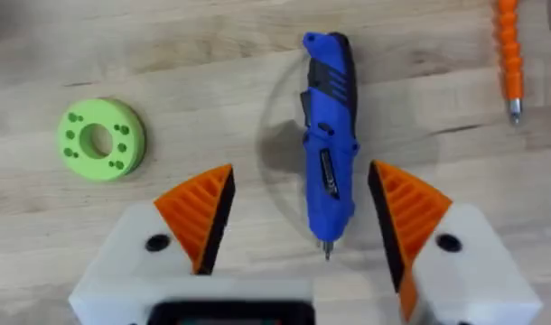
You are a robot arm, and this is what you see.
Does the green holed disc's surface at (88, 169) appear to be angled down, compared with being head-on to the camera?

yes

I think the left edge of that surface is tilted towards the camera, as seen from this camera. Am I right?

no

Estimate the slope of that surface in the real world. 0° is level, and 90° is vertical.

0 deg

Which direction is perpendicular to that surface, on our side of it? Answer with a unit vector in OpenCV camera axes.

x=-0.09, y=0.17, z=-0.98

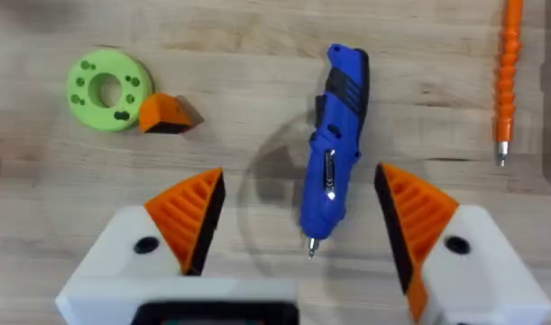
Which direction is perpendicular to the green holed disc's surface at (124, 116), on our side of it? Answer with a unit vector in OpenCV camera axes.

x=-0.04, y=0.08, z=-1.00

